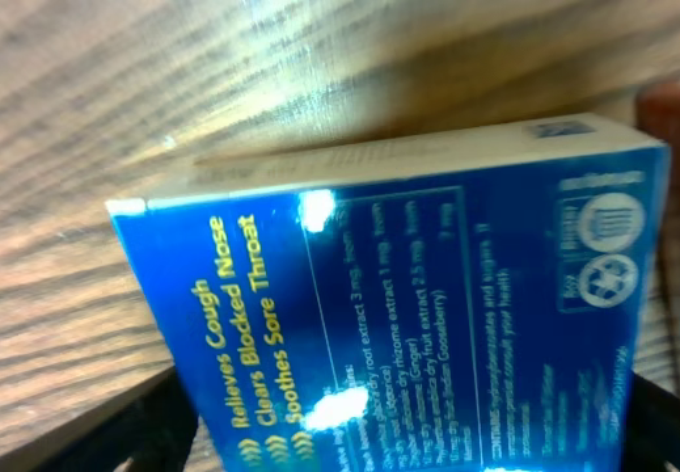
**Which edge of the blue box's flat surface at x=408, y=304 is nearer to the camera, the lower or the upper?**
Upper.

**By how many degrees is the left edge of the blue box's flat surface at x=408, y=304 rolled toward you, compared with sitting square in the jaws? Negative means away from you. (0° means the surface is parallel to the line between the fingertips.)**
-2

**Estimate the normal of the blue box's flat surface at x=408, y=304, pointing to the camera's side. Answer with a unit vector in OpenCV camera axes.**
(-0.16, 0.38, -0.91)

